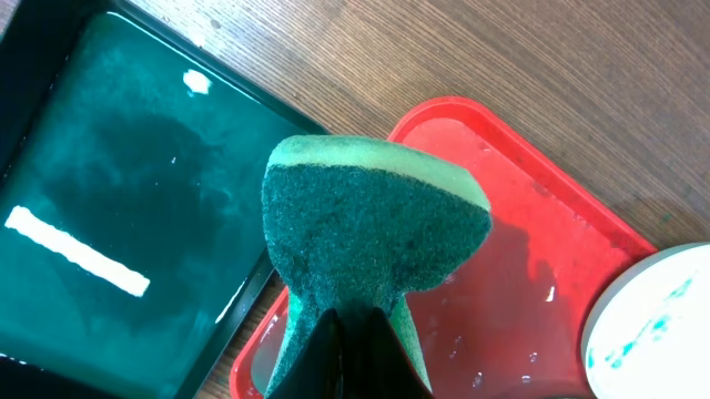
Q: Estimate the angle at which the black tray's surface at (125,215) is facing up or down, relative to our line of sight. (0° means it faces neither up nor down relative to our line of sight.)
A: Down by 15°.
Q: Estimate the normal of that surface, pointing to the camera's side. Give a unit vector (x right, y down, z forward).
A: x=0.14, y=0.20, z=-0.97
